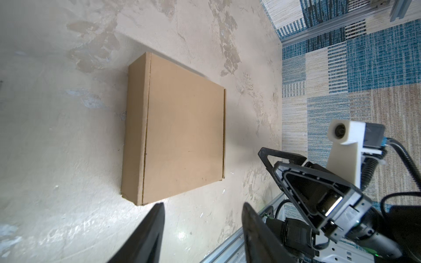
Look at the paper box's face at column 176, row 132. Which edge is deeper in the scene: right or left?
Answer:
right
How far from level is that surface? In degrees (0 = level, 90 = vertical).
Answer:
1 deg
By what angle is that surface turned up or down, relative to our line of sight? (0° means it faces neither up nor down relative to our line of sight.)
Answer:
0 deg
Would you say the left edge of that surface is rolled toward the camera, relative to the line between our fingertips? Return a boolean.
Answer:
true
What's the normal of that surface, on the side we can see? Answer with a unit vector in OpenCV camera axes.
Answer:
(0.77, -0.01, -0.64)
